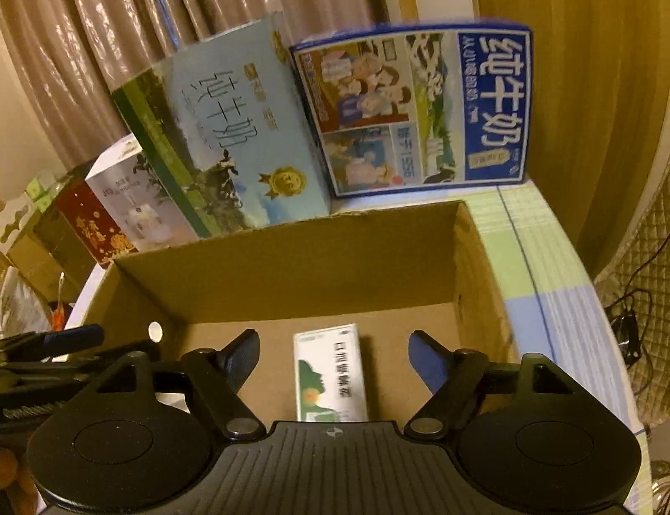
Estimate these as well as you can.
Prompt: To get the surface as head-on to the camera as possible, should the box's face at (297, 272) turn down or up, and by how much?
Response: Turn it up by 52°

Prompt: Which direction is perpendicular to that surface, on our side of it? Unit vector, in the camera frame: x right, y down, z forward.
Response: [-0.03, 0.75, -0.66]

